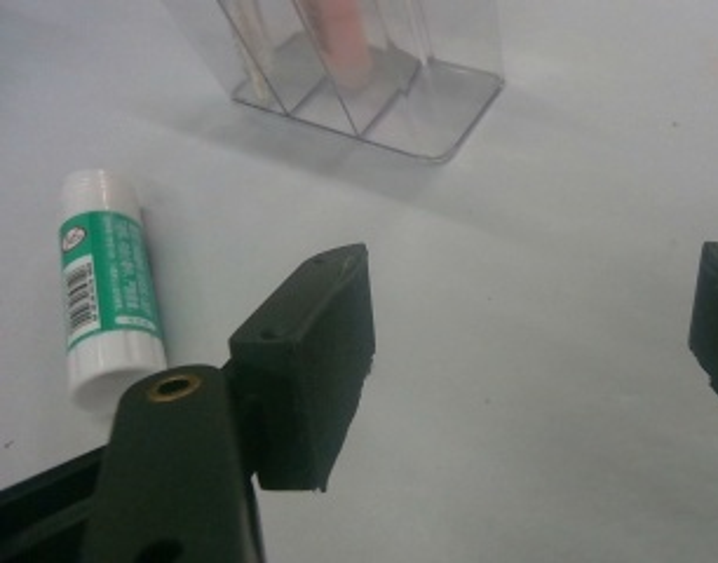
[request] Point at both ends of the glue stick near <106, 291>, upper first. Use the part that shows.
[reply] <95, 169> and <117, 412>
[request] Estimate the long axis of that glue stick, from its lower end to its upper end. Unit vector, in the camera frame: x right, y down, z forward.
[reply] (-0.30, -0.76, 0.58)
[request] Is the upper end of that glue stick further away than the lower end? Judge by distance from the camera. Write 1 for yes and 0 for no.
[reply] 1
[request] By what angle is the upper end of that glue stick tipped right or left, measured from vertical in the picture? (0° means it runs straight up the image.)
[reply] Left by 5 degrees
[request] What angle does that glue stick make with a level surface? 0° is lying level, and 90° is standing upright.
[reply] 2 degrees
